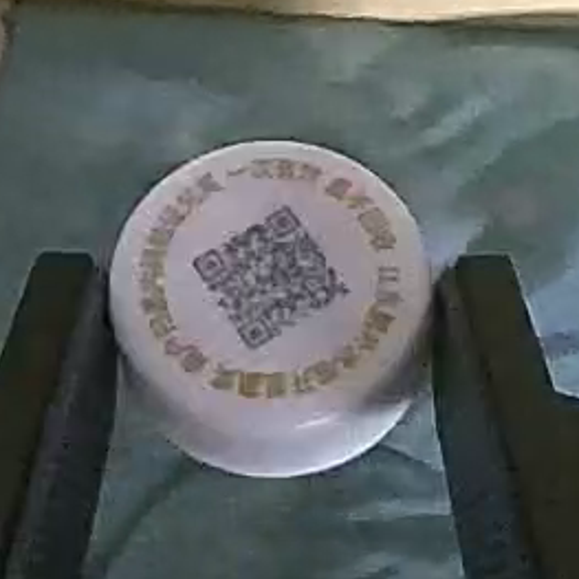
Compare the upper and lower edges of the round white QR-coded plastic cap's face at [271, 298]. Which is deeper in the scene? the upper edge
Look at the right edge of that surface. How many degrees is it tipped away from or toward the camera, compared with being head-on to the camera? toward the camera by 3°
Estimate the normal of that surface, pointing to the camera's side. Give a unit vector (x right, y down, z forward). (-0.04, -0.37, -0.93)
